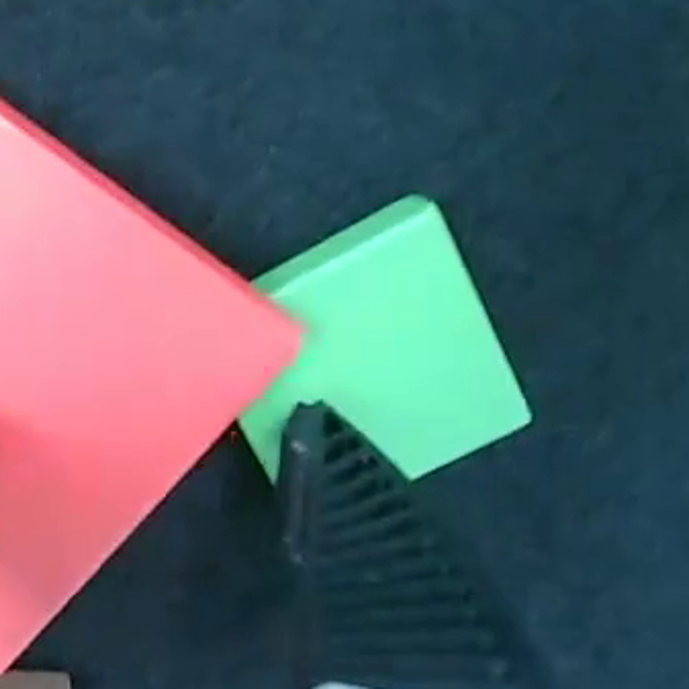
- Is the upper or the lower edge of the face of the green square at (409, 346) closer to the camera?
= Upper
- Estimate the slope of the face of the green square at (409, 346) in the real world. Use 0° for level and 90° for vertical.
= 3°
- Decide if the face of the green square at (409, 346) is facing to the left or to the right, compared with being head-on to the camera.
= Right
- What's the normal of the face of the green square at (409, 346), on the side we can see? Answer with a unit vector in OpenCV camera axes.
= [0.31, 0.35, -0.88]
